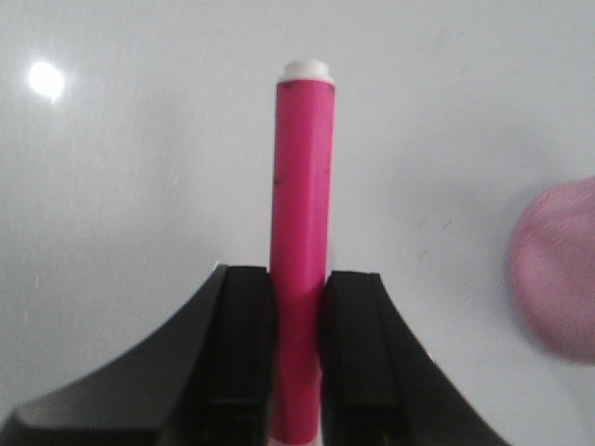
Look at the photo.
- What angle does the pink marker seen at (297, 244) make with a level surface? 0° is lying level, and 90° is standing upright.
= 16 deg
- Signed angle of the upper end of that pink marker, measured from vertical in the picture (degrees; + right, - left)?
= 2
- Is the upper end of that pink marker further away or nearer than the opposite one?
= Nearer
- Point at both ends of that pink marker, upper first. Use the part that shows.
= (302, 60) and (292, 445)
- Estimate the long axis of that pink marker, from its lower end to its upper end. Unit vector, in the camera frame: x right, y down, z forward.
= (0.03, -0.99, -0.15)
